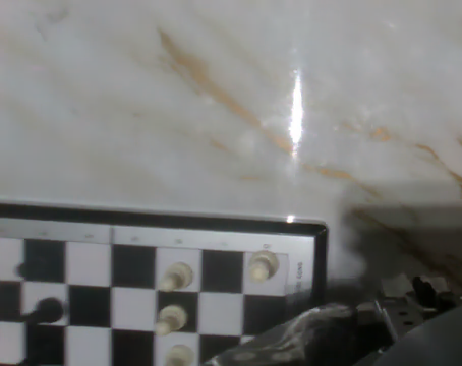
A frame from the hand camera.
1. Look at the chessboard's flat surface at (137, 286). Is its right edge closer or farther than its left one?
Closer.
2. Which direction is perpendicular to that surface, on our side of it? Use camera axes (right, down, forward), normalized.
x=-0.20, y=0.07, z=-0.98
